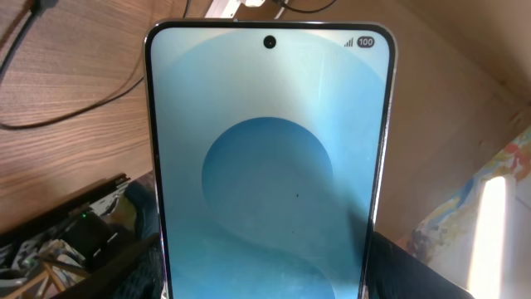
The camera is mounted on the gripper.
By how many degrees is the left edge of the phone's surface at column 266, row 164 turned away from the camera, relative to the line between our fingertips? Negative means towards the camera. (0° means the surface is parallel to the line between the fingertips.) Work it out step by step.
Normal (right, down, forward): x=-0.04, y=0.26, z=-0.96
Line between the fingertips: x=1.00, y=0.01, z=0.00
Result: 2
